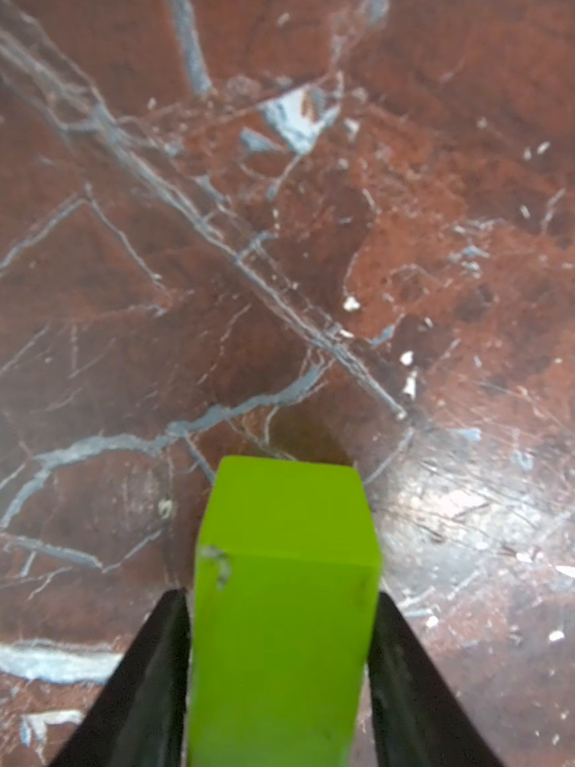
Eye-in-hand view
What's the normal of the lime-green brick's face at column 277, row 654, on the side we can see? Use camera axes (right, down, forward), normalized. x=0.02, y=0.28, z=-0.96
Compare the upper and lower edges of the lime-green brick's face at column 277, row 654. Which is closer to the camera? The upper edge
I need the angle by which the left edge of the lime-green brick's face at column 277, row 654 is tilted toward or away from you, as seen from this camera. 0°
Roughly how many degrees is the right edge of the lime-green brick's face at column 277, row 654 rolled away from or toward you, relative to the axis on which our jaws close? 0°
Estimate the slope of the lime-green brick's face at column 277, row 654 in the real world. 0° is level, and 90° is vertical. 2°
